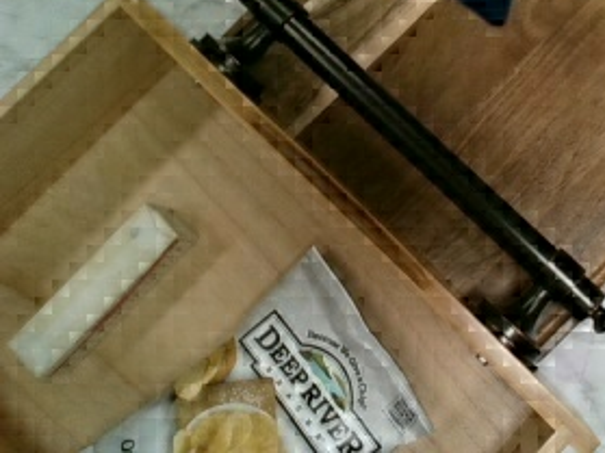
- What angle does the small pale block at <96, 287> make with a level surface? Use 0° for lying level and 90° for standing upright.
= 4°
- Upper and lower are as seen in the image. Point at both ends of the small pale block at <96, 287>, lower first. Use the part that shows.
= <21, 365> and <164, 216>
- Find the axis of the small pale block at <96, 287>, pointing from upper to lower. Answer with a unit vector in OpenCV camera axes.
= [-0.67, 0.74, 0.05]
